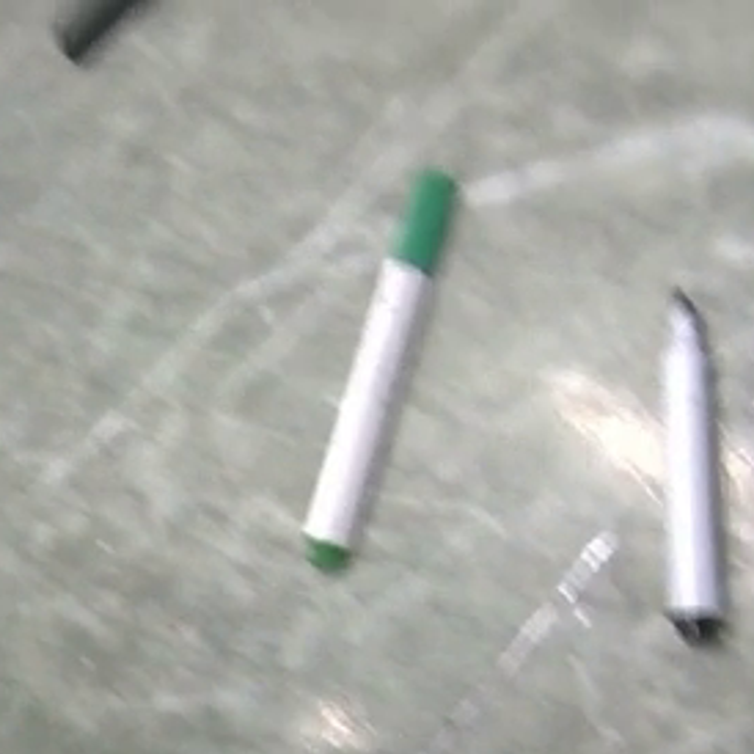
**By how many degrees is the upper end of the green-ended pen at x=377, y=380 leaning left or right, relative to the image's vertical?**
Right by 17 degrees.

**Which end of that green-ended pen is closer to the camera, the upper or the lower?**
Lower.

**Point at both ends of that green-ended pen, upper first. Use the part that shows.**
x=441, y=172 and x=319, y=567

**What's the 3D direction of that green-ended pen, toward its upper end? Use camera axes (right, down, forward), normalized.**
(0.25, -0.92, 0.30)

